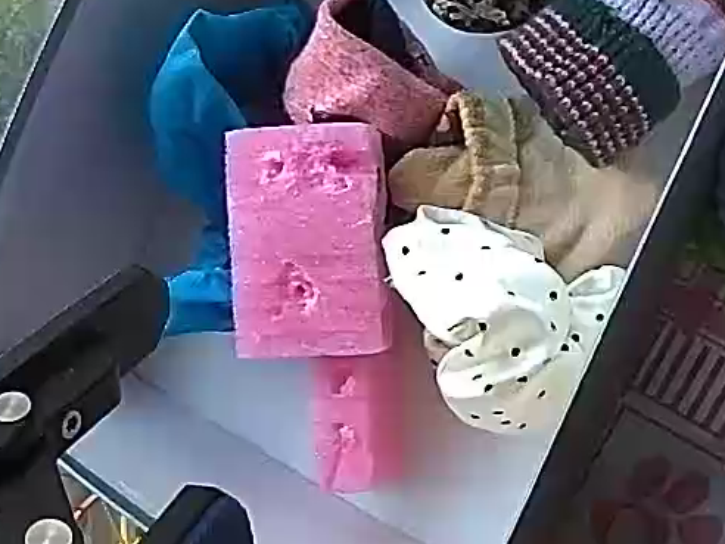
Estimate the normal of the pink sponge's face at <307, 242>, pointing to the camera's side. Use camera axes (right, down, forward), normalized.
[-0.21, 0.04, -0.98]
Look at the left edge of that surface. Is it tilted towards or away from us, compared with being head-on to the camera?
Away
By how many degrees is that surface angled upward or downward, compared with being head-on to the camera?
1° down
